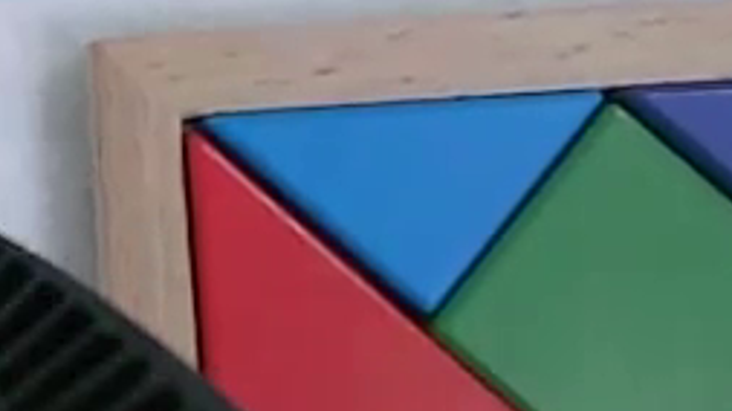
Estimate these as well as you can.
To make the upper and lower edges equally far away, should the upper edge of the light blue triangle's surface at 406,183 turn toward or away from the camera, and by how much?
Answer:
turn it 2° toward the camera
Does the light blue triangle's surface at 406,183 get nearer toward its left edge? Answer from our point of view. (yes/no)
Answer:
yes
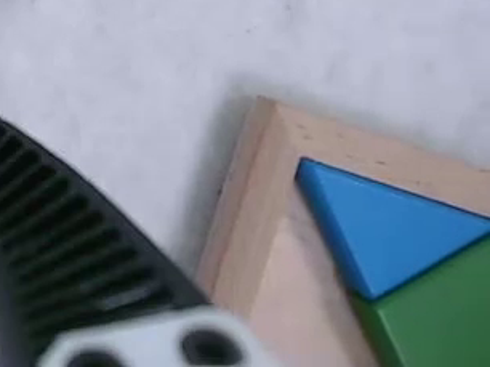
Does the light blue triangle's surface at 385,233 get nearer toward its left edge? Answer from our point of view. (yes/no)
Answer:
yes
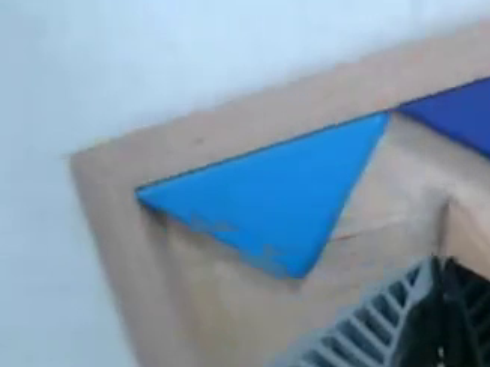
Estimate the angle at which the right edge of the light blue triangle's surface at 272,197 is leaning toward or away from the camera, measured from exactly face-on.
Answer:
17° toward
